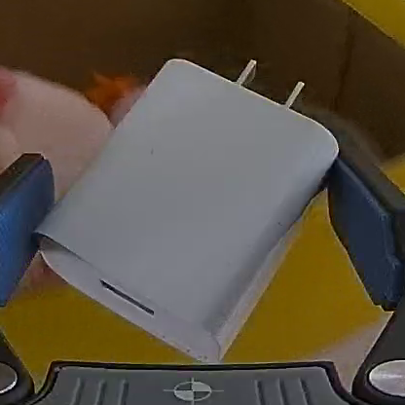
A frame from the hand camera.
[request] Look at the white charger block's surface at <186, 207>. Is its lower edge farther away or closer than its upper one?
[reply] closer
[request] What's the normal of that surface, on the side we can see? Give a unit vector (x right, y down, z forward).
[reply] (-0.02, -0.42, -0.91)
